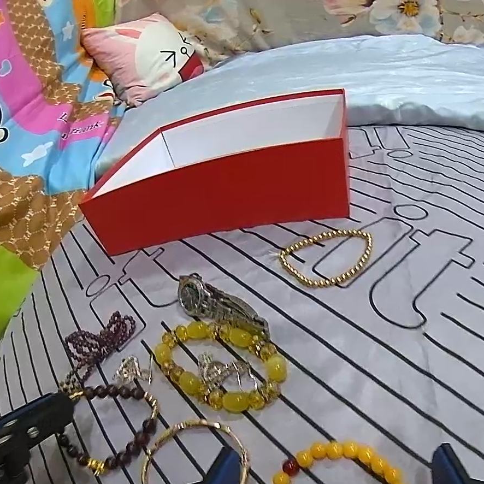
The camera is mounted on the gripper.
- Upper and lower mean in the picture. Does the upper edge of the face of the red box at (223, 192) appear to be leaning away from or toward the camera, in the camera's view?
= toward
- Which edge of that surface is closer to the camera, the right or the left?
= right
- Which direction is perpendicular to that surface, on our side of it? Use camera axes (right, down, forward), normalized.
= x=-0.19, y=0.64, z=-0.75
